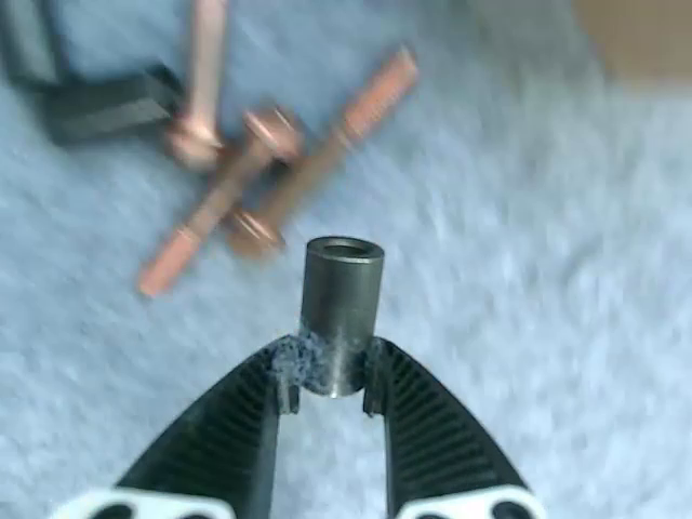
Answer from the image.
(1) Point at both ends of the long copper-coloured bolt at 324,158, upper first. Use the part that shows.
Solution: 415,57 and 238,252
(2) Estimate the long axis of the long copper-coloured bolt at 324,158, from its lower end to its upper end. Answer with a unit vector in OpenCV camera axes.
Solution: x=0.68, y=-0.72, z=-0.12
